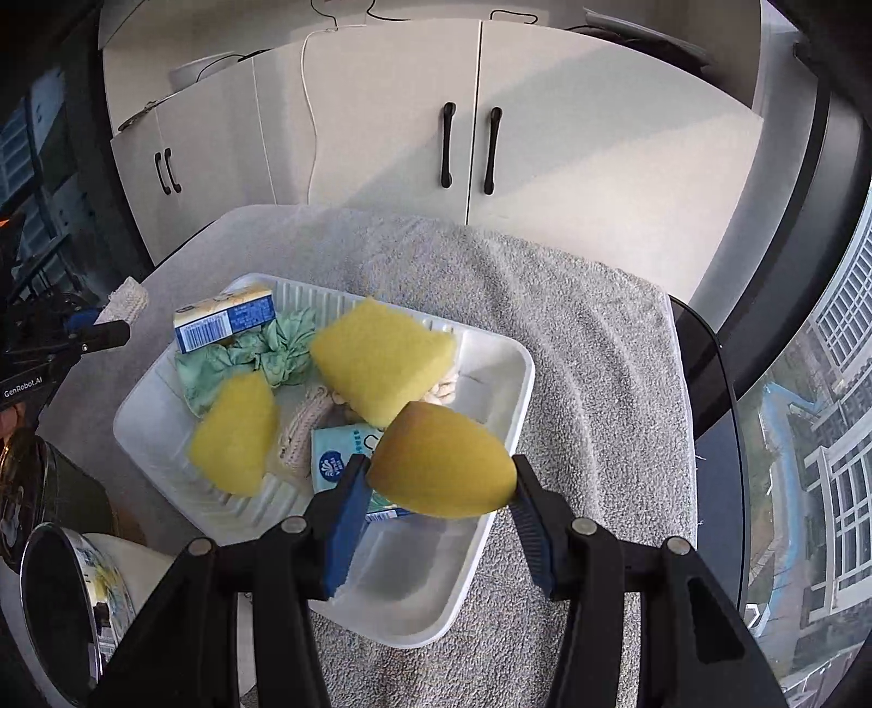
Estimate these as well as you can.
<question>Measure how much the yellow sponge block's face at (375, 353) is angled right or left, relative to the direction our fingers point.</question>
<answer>Left by 5°</answer>
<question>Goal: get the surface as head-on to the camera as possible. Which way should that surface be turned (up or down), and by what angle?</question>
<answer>Turn it down by 35°</answer>
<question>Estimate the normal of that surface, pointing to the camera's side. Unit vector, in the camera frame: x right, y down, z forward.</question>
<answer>x=-0.07, y=-0.55, z=-0.83</answer>
